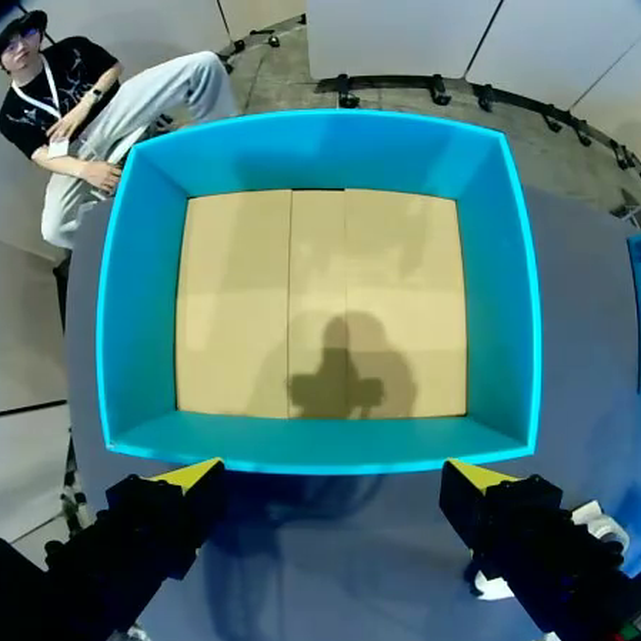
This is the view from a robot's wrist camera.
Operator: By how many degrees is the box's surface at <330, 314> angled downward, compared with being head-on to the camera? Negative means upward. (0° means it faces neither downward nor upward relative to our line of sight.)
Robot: -6
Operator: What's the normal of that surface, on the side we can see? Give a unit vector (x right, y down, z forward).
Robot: [-0.04, -0.09, -1.00]
